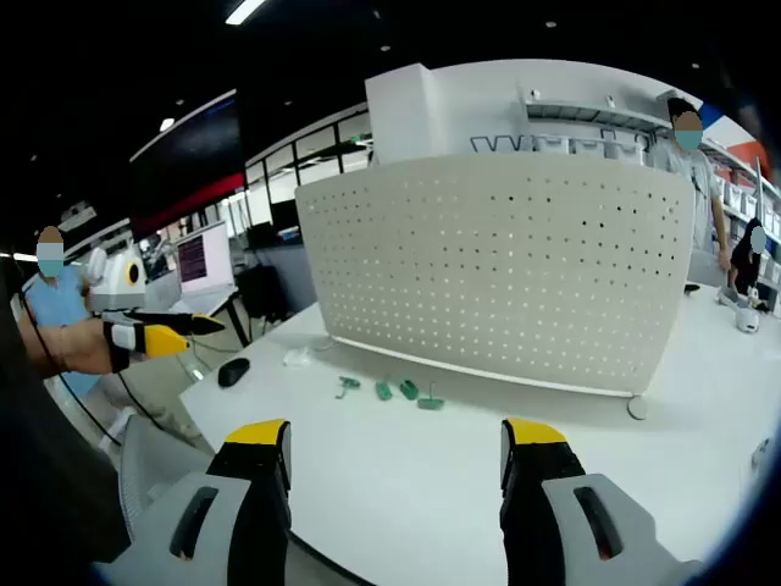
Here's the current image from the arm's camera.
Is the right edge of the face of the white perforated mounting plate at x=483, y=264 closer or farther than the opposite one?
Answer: Closer.
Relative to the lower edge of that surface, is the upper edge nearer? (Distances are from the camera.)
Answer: Yes.
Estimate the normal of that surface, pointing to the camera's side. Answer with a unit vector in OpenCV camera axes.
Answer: [-0.51, 0.40, -0.76]
